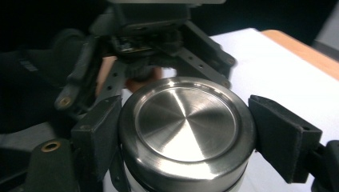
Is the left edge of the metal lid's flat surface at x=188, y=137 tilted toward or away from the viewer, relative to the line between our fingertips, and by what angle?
0 deg
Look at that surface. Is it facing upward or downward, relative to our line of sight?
Upward
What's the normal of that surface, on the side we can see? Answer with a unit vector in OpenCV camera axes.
x=0.01, y=-0.66, z=-0.75
